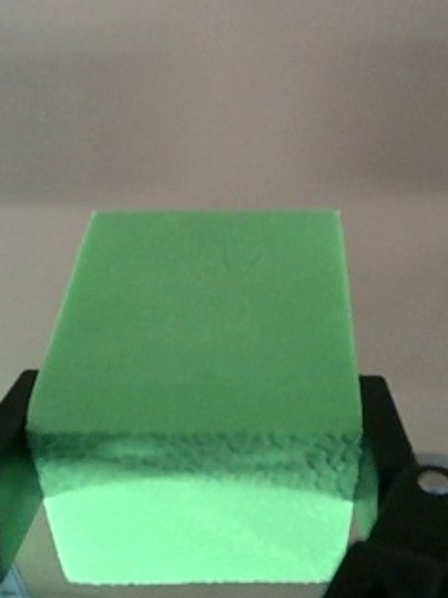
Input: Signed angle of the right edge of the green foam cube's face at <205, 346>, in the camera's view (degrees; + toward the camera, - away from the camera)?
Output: 3
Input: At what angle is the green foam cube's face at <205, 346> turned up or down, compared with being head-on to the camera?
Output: up by 38 degrees
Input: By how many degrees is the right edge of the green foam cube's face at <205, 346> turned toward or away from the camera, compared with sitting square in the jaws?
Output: away by 1 degree
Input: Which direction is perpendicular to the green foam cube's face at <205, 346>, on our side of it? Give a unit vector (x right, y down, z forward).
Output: x=-0.03, y=-0.67, z=-0.74
